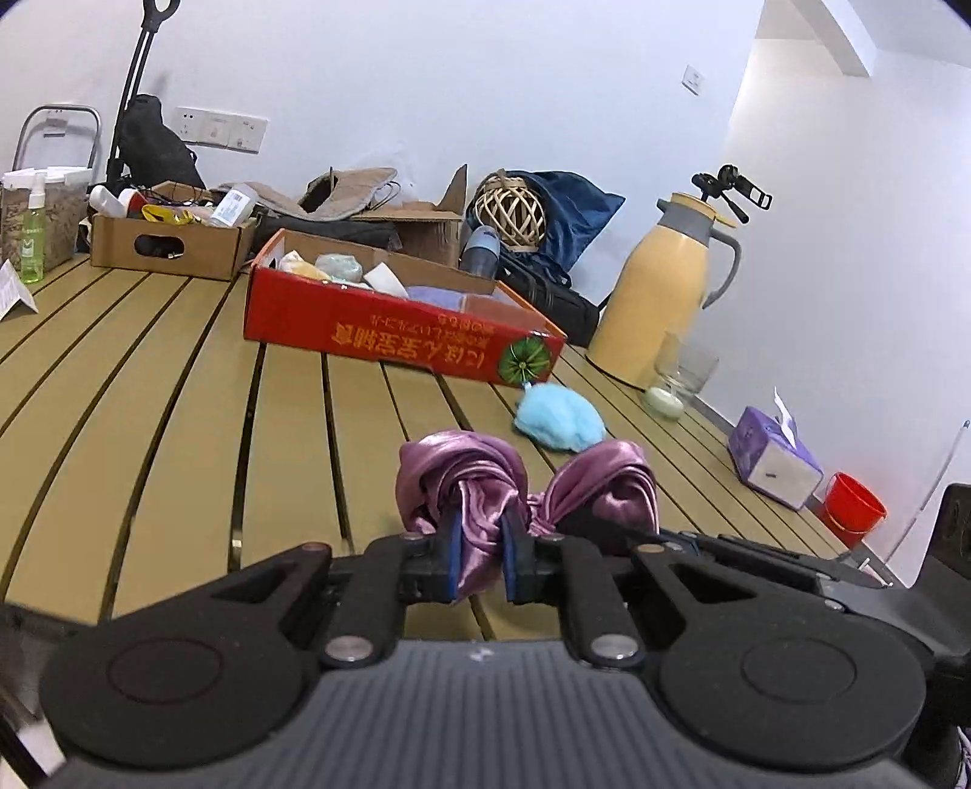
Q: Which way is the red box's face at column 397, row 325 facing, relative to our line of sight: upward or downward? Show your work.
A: Normal (right, down, forward): (0.28, 0.52, -0.81)
Result: downward
